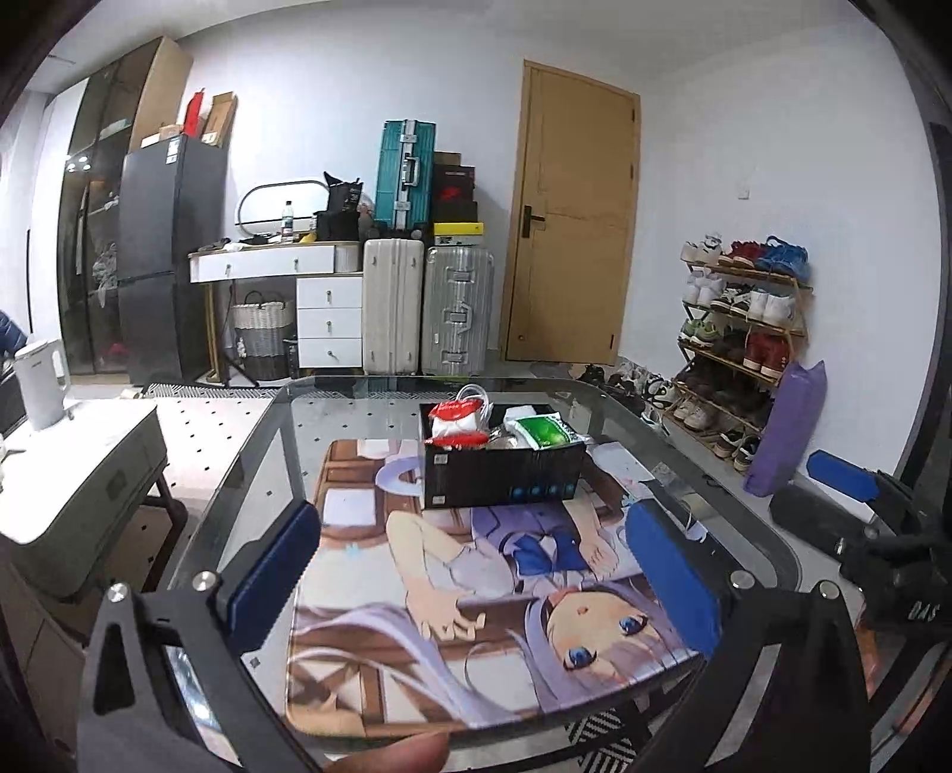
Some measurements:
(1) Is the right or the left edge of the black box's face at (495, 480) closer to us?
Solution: Left.
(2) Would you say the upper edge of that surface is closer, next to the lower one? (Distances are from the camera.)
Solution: Yes.
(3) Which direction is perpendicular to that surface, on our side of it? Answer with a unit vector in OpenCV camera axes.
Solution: [0.20, 0.35, -0.92]
